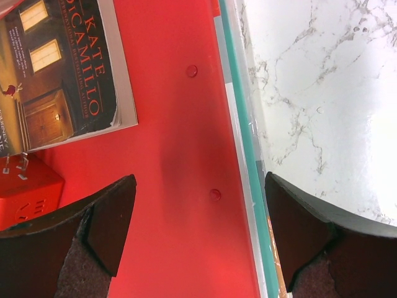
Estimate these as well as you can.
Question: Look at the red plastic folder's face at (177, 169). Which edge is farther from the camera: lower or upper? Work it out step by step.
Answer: Normal (right, down, forward): x=-0.46, y=0.14, z=-0.88
Result: lower

